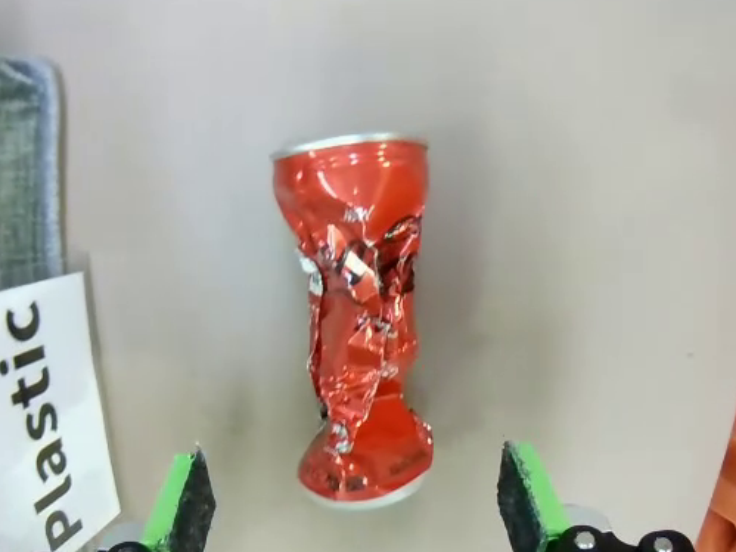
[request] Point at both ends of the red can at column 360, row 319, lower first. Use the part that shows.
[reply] column 378, row 501 and column 340, row 138
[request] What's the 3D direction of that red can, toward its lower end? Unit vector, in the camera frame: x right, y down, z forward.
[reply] x=0.10, y=0.97, z=0.21
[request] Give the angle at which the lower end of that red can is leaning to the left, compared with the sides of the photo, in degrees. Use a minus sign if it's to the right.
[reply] -6
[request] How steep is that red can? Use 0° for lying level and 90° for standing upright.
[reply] 3°.
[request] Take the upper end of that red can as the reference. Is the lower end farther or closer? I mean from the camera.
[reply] Farther.
